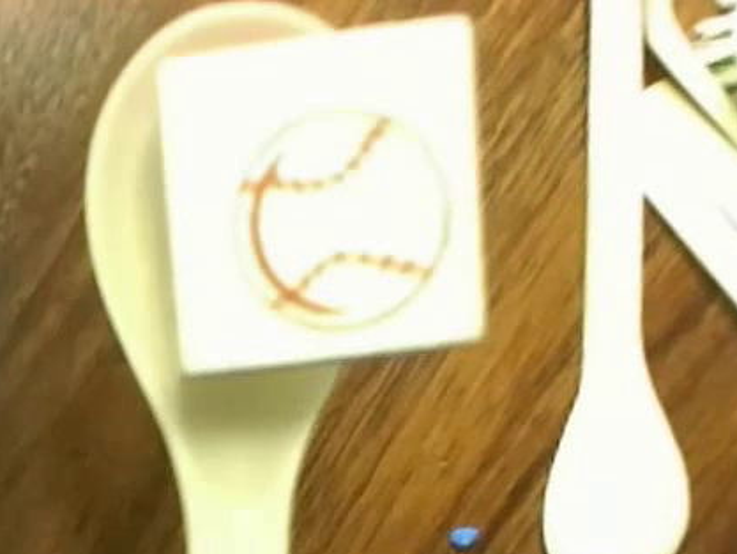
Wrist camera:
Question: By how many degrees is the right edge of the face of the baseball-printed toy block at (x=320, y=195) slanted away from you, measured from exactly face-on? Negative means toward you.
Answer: 4

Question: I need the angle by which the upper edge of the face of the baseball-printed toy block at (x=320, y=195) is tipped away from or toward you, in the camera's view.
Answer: Away from me by 3 degrees

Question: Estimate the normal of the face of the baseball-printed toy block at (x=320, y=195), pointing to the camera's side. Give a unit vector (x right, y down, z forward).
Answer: [0.10, 0.01, -1.00]

